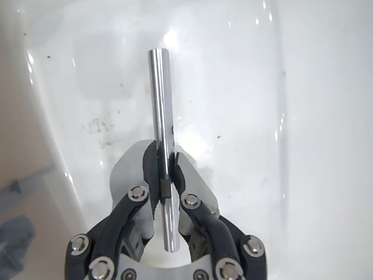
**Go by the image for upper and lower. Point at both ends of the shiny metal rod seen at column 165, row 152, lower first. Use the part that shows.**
column 172, row 252 and column 158, row 47

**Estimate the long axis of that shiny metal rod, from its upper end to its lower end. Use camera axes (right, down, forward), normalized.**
x=0.04, y=0.99, z=0.12

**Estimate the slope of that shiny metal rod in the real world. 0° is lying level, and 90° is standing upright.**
2 degrees

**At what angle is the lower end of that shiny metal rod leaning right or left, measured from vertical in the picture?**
4 degrees right

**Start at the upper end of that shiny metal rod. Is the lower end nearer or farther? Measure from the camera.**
farther

